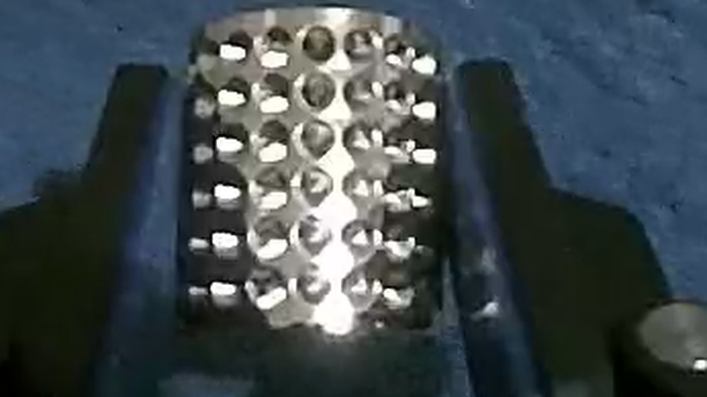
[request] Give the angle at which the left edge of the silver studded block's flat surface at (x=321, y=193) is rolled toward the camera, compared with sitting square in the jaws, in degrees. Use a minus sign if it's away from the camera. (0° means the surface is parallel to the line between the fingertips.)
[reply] 4
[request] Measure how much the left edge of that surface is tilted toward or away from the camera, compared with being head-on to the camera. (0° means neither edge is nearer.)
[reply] Toward the camera by 5°.
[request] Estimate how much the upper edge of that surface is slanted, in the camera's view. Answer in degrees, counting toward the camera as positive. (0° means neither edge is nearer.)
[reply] 2
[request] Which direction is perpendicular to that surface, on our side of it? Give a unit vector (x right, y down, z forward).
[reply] [0.11, 0.04, -0.99]
